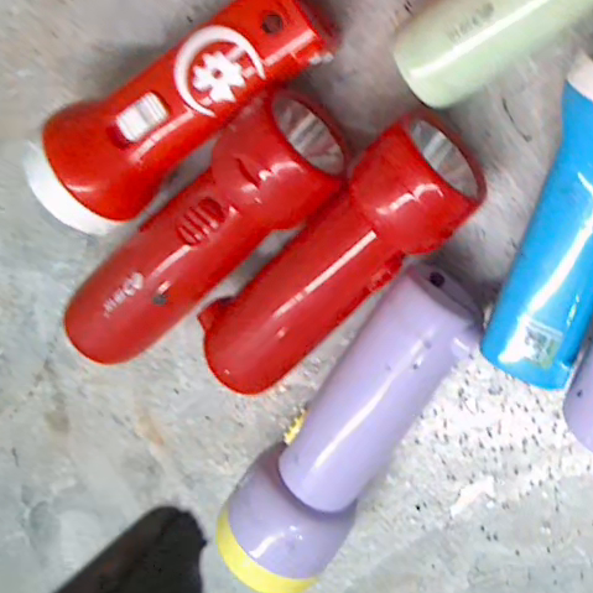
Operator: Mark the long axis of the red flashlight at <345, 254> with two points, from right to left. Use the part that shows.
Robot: <458, 142> and <218, 379>
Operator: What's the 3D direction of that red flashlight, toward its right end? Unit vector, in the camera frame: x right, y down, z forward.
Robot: (0.62, -0.59, -0.51)
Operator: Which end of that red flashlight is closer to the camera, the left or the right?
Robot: The right end
